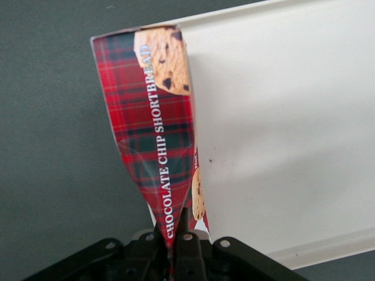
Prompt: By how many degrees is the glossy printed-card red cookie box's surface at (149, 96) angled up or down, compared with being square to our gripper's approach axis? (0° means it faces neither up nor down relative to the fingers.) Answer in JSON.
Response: {"direction": "down", "degrees": 5}

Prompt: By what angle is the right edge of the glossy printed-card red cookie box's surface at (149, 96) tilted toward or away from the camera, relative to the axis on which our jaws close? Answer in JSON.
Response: {"direction": "none", "degrees": 0}

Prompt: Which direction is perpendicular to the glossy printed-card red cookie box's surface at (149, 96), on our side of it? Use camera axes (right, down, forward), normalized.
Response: (0.00, 0.24, -0.97)

